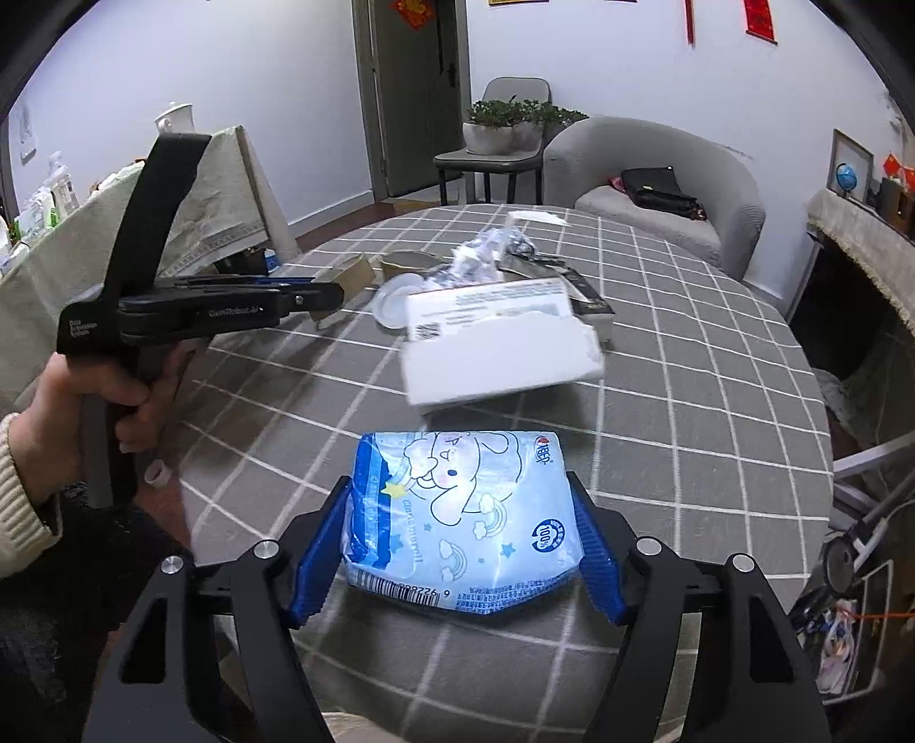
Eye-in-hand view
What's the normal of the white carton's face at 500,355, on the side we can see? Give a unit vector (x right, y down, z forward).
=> x=-0.02, y=-0.09, z=-1.00
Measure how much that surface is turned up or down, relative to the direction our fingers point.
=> 18° up
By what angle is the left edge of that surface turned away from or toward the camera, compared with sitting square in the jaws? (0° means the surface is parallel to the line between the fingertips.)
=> 1° away
